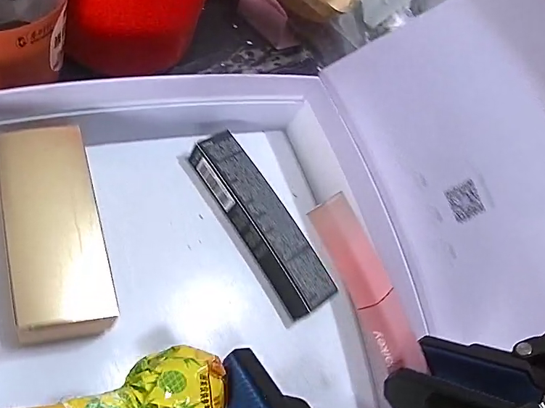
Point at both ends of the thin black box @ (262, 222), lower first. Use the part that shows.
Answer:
(315, 309) and (204, 137)
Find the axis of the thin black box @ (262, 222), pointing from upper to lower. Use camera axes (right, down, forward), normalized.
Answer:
(0.56, 0.82, -0.12)
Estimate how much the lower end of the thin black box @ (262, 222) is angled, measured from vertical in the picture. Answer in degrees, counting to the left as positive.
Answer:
-33
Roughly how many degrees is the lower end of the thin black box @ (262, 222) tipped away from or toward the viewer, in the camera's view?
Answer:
Toward by 6°.
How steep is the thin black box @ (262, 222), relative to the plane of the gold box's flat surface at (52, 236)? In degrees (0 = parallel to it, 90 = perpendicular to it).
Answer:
1°.
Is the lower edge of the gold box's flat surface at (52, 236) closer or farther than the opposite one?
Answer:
Closer.
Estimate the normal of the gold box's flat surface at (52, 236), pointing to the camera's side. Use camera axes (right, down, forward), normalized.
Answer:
(0.46, -0.45, -0.77)
